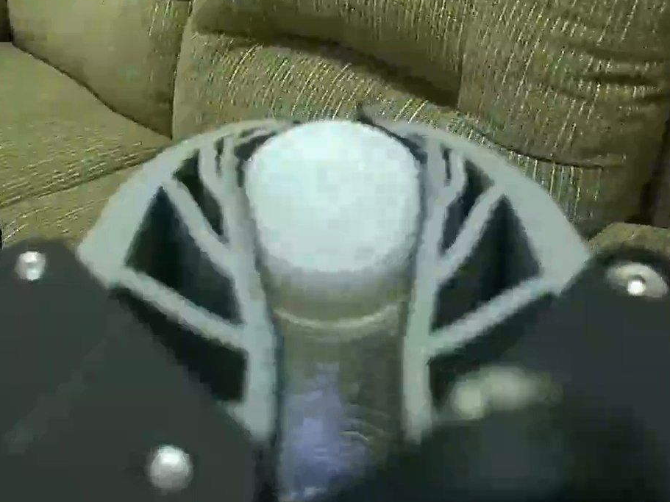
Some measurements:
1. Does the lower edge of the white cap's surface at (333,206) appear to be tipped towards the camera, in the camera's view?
yep
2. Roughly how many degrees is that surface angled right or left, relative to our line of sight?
0 degrees
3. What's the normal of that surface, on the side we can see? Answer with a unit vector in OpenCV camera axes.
[-0.01, -0.45, -0.89]
